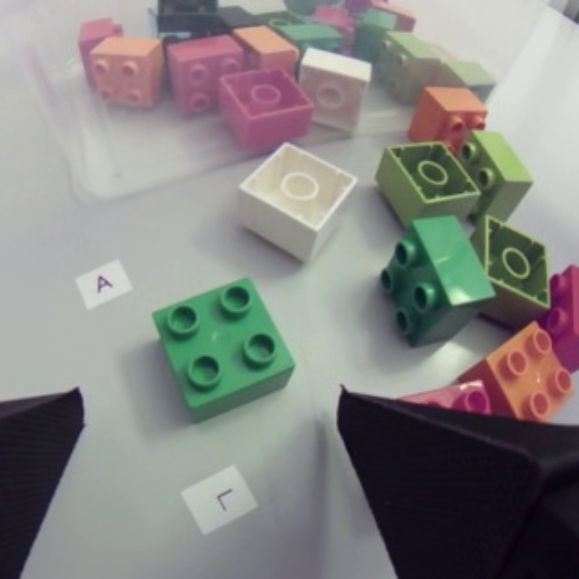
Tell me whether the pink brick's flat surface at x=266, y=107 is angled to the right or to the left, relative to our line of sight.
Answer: to the right
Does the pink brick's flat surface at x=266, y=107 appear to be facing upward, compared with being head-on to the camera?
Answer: no
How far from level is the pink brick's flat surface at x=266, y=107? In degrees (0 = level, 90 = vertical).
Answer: 85°
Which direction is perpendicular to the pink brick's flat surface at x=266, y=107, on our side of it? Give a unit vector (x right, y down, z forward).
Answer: [0.40, 0.85, -0.34]
